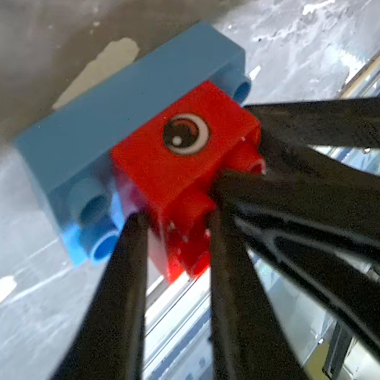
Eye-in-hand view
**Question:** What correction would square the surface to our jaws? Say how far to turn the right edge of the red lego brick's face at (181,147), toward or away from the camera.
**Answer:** Turn it 3 degrees toward the camera

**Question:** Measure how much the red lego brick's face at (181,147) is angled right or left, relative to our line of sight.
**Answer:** 4 degrees right

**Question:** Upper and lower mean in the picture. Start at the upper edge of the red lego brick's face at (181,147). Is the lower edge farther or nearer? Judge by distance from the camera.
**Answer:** Nearer

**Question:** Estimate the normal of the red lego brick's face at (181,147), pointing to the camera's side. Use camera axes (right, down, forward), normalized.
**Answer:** (0.07, -0.44, -0.90)

